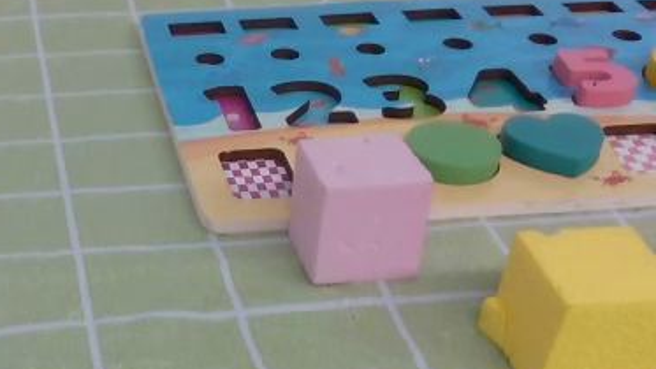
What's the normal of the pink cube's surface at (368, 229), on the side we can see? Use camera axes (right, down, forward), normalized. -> (0.29, 0.46, -0.84)
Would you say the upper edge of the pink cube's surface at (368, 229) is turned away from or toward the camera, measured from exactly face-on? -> toward
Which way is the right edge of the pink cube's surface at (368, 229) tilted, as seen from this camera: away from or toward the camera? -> away
